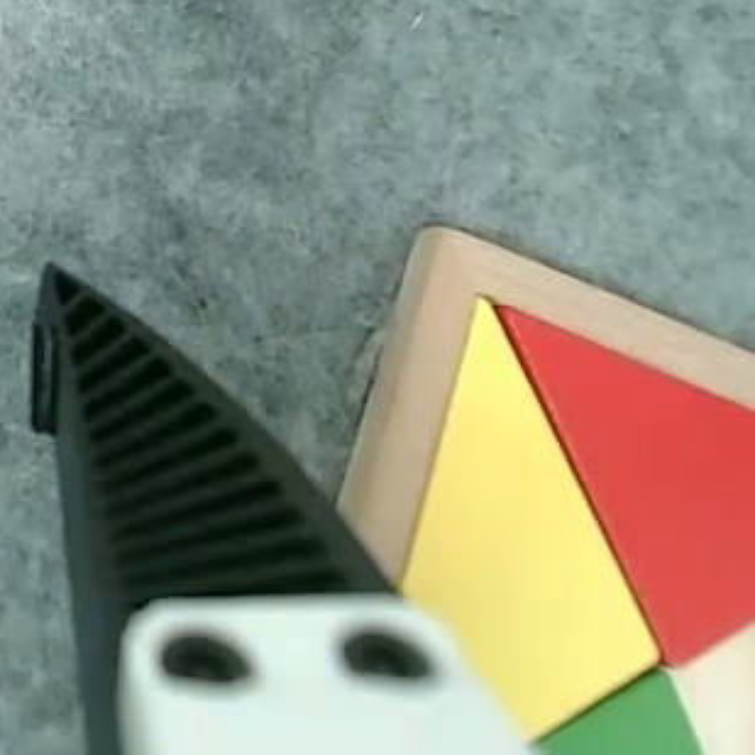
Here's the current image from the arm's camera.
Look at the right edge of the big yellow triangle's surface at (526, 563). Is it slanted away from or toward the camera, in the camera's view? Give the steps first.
Normal (right, down, forward): x=0.50, y=-0.04, z=-0.87
Result: Away from the camera

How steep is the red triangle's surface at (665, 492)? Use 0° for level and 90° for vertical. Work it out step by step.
Normal (right, down, forward): x=0.50, y=-0.04, z=-0.87
Up: x=0.50, y=-0.03, z=-0.87
Result: 0°

